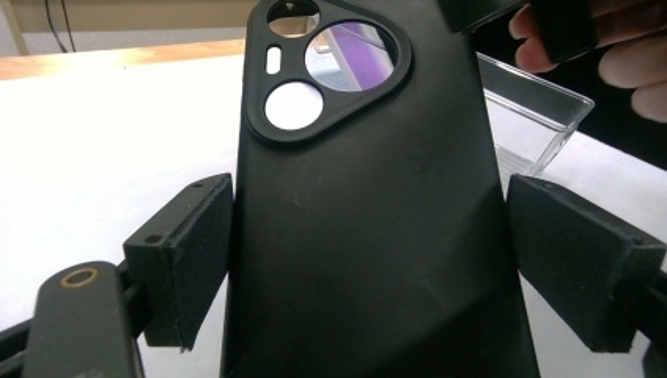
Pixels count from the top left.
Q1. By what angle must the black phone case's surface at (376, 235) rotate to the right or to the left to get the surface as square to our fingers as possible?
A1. Turn it right by 5°

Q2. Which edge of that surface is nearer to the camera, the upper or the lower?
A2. Lower

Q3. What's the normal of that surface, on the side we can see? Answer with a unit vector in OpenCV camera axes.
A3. (-0.07, -0.36, -0.93)

